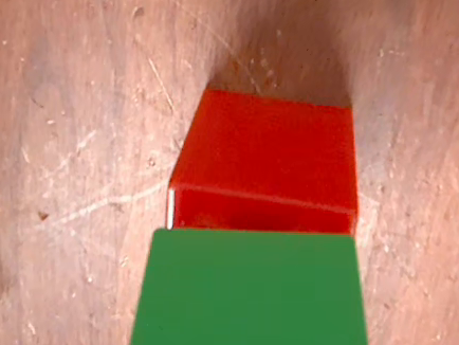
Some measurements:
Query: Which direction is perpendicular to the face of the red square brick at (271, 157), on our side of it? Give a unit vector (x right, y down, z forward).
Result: (0.10, -0.85, -0.51)
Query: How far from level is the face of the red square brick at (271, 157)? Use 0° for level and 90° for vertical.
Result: 88°
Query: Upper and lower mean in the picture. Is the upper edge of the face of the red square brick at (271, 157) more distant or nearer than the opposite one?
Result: more distant
